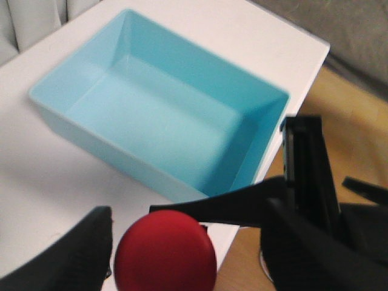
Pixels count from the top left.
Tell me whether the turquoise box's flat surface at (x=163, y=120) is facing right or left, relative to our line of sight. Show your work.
Normal (right, down, forward): [0.22, -0.41, -0.89]
Result: right
